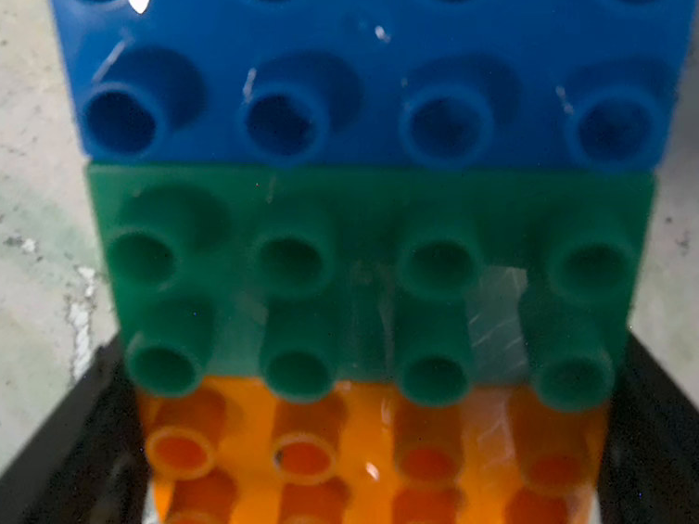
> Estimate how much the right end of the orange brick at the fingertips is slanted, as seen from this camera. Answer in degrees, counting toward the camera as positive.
4
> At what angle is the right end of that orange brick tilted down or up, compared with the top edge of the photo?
1° down
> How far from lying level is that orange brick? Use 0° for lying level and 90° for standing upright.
1°
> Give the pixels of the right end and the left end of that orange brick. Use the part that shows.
<614, 455> and <130, 445>
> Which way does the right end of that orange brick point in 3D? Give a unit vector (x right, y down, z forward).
[1.00, 0.00, -0.09]
